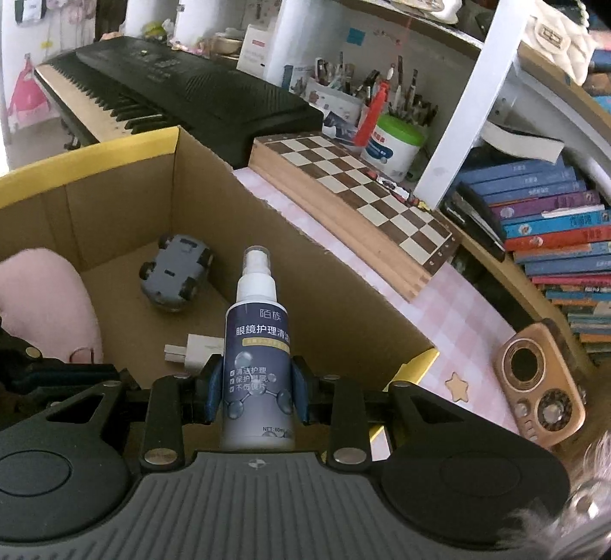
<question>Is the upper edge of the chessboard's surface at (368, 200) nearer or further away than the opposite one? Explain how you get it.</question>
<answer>Normal (right, down, forward): [0.32, -0.64, -0.70]
Result: further away</answer>
